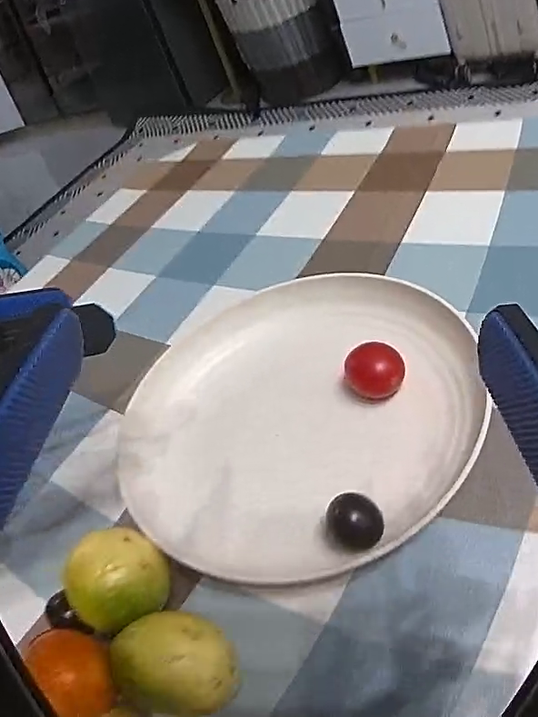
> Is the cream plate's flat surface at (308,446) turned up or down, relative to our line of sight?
Up.
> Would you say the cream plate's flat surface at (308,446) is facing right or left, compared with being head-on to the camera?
Left.
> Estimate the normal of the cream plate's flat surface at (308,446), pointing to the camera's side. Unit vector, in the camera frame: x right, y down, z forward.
[-0.33, -0.64, -0.69]
